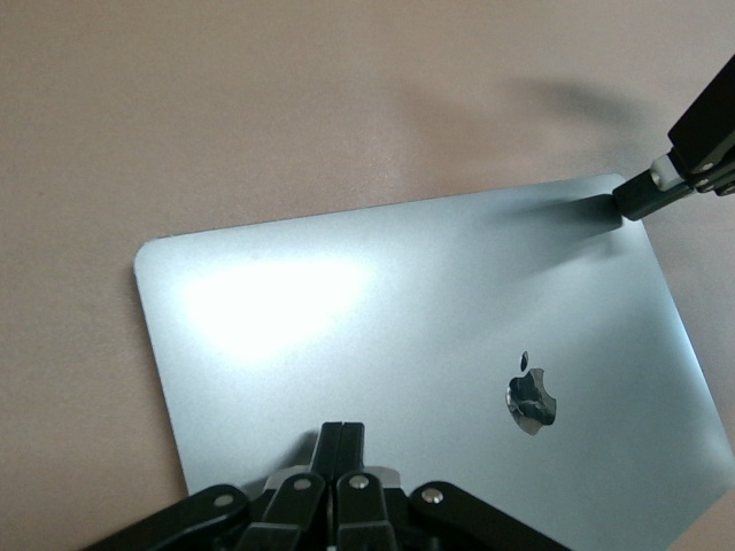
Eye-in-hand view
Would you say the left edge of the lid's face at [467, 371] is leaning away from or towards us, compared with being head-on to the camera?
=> Towards.
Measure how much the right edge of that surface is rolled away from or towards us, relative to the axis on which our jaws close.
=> Away by 26°.
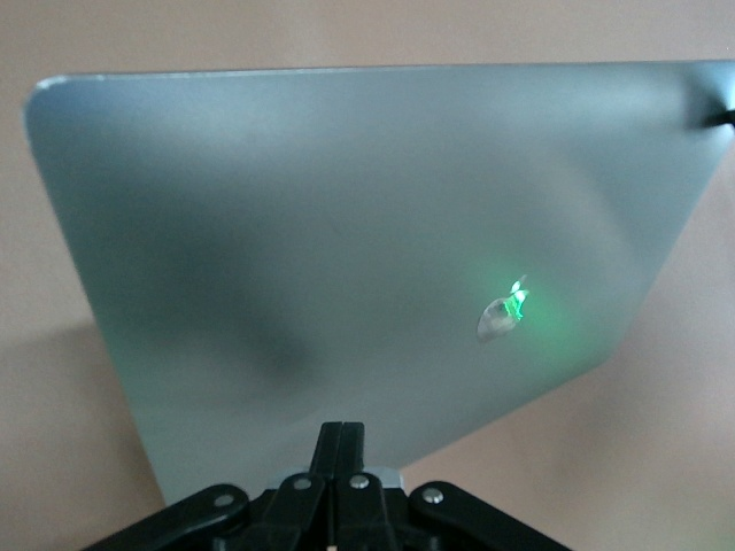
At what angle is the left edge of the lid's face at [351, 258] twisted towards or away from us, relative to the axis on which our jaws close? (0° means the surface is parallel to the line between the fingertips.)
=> Towards by 29°.
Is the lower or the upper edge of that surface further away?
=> Lower.
